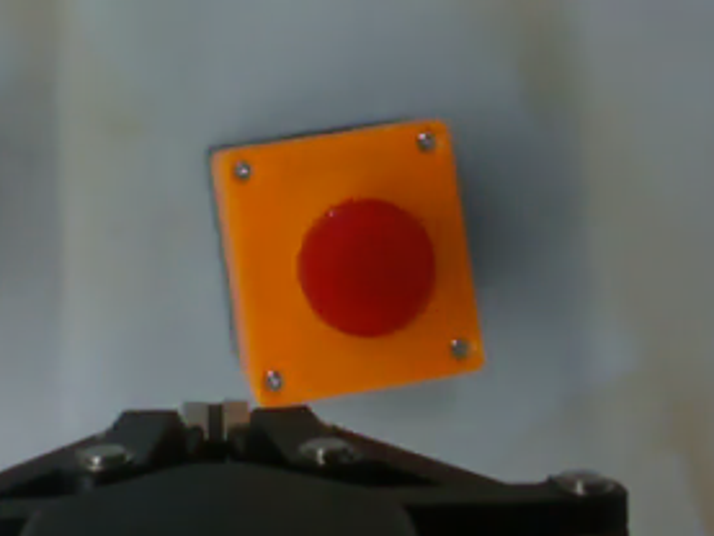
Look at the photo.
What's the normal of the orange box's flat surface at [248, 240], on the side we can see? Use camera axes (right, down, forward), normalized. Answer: [0.16, 0.00, -0.99]
